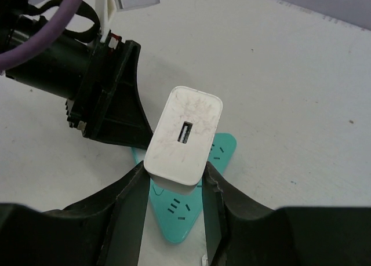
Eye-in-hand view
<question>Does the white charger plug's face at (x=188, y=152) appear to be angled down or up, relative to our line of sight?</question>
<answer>Up.</answer>
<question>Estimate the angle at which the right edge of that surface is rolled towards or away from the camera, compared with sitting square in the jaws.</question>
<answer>2° away.</answer>
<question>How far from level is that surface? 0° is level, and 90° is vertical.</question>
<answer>14°.</answer>
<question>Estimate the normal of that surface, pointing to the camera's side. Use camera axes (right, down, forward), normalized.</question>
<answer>(0.03, -0.33, -0.94)</answer>
